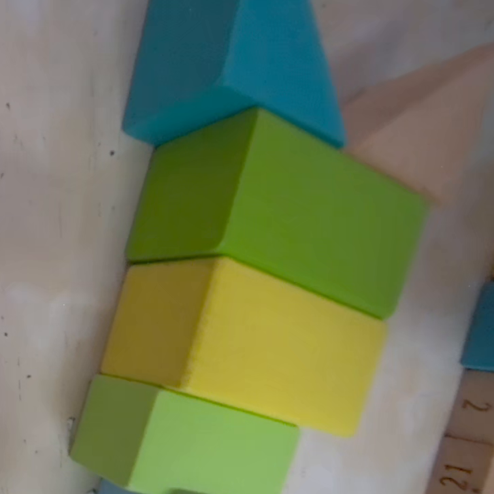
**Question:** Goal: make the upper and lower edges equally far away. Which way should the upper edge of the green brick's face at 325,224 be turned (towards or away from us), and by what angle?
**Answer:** Turn it 6 degrees towards us.

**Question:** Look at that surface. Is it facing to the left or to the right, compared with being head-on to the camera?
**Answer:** Right.

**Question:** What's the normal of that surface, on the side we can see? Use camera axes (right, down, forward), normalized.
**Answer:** (0.78, -0.04, -0.62)

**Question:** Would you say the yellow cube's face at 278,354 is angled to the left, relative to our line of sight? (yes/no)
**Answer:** No.

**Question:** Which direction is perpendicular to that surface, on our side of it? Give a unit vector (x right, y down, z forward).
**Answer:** (0.78, -0.04, -0.63)

